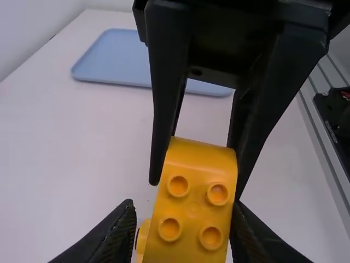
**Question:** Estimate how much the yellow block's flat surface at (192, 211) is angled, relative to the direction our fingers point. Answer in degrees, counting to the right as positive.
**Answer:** 1

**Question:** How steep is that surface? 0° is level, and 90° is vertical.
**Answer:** 26°.

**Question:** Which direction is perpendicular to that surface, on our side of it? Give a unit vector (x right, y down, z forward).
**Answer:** x=-0.01, y=-0.27, z=-0.96

